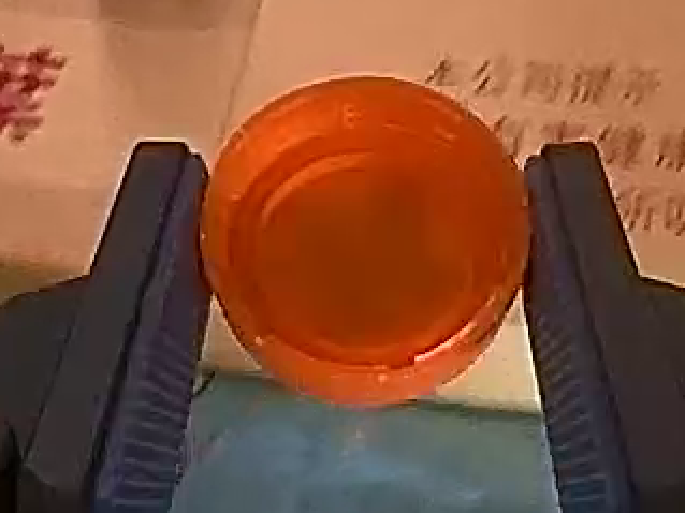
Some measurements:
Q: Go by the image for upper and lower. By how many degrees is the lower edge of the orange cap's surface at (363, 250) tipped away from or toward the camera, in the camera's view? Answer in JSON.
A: {"direction": "none", "degrees": 0}
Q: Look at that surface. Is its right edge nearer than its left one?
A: Yes.
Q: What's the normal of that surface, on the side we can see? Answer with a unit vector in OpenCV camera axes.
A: x=-0.16, y=0.01, z=-0.99
